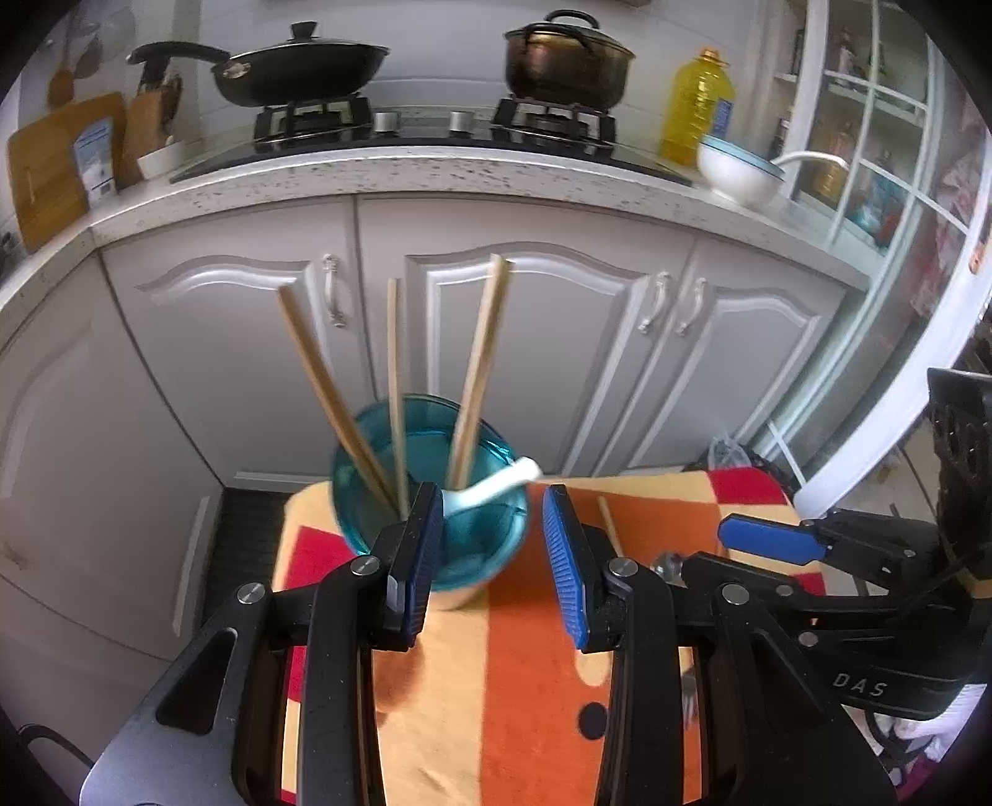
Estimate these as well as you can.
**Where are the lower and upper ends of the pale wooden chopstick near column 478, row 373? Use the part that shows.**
column 454, row 490 and column 503, row 256

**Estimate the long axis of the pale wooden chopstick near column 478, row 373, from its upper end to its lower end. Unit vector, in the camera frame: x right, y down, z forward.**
(-0.21, 0.88, 0.43)

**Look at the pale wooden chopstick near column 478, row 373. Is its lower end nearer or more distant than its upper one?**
more distant

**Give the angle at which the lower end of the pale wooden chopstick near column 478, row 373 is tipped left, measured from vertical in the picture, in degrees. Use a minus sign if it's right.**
12

